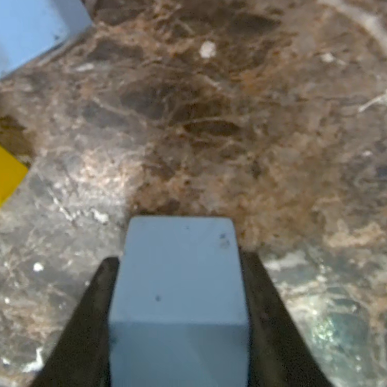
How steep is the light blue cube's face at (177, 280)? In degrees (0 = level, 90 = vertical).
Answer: 86°
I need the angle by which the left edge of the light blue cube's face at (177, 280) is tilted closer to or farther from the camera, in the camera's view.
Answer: 1° closer
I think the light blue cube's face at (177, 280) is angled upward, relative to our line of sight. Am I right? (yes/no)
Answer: yes
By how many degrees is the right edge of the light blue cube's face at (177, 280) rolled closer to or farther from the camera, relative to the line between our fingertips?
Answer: 1° farther
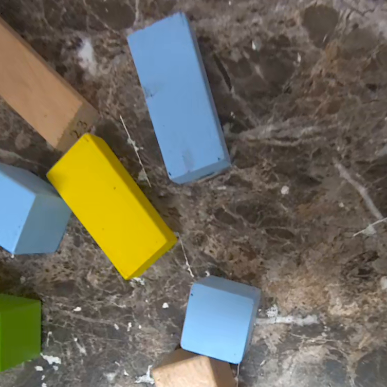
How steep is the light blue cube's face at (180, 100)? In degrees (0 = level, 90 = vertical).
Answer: 0°
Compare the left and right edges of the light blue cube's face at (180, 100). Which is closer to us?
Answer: right
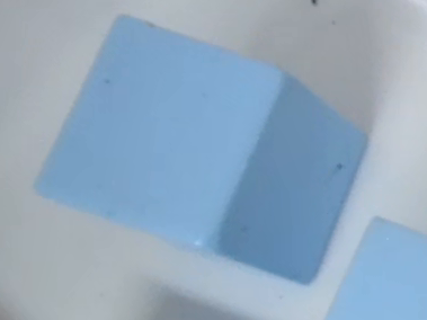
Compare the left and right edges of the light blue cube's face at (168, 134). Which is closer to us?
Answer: right
